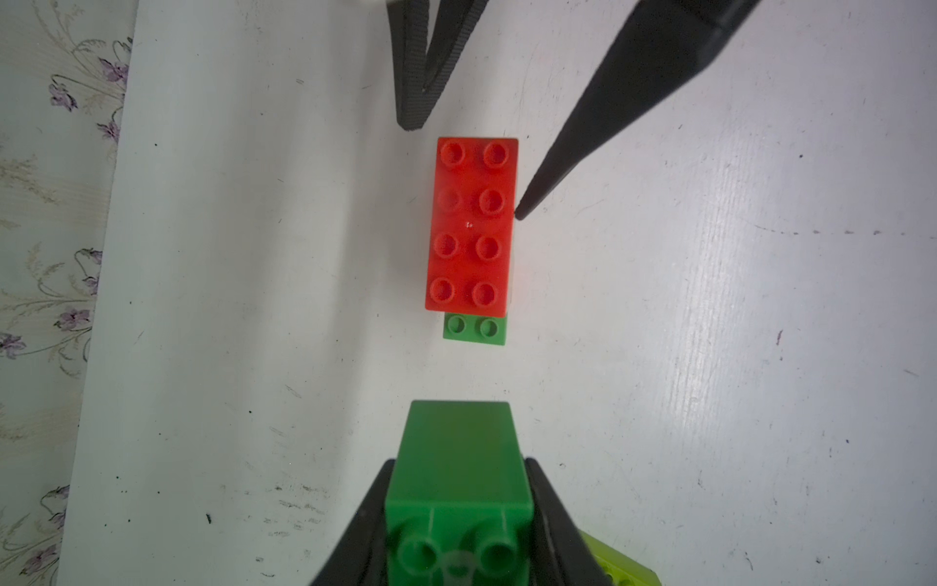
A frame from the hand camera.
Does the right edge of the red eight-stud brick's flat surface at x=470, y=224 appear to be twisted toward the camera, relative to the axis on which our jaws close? Yep
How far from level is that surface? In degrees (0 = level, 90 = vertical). 4 deg
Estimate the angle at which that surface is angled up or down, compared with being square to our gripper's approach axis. 23 deg up
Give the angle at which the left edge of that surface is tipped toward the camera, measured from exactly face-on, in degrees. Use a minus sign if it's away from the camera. -8
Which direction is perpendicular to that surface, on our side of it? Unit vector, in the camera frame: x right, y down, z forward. x=-0.14, y=0.08, z=-0.99
